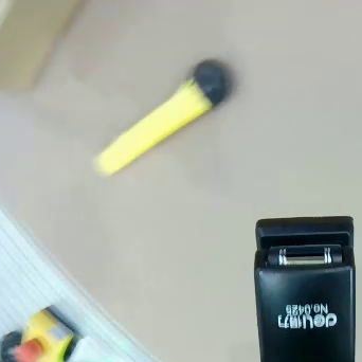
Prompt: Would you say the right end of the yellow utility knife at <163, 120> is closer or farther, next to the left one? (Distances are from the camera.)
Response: closer

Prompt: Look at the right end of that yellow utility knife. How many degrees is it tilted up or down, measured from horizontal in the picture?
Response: up by 37 deg

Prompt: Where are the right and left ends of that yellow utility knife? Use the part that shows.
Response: <229, 73> and <99, 171>

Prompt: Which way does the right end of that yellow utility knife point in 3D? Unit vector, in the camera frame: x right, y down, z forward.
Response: x=0.73, y=-0.47, z=-0.50

